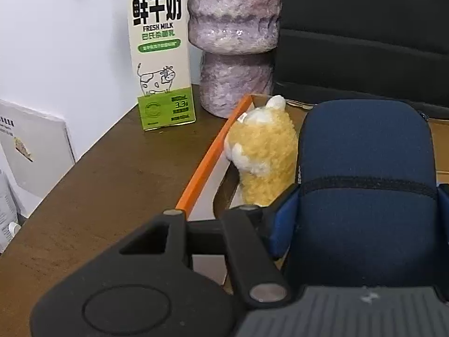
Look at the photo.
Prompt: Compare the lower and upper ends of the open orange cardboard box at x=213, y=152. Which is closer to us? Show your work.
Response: Ends: upper x=249, y=92; lower x=181, y=214
Axis, lower to upper (right, down, forward): [0.30, -0.60, 0.74]
Result: lower

